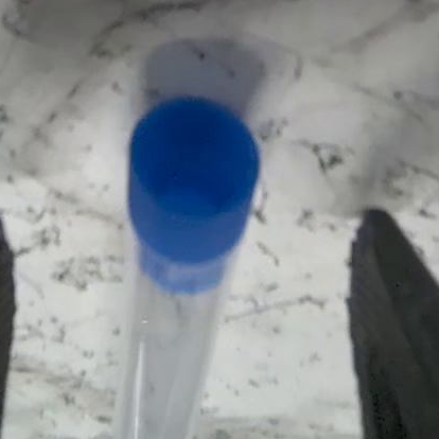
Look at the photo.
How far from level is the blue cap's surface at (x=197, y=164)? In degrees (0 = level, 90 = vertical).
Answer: 81 deg
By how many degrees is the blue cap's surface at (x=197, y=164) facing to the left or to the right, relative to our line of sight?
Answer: right by 5 deg
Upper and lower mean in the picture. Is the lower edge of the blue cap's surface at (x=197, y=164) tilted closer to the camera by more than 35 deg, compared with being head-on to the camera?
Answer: no
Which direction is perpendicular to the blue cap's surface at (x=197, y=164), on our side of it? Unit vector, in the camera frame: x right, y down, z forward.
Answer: [0.11, -0.36, -0.93]
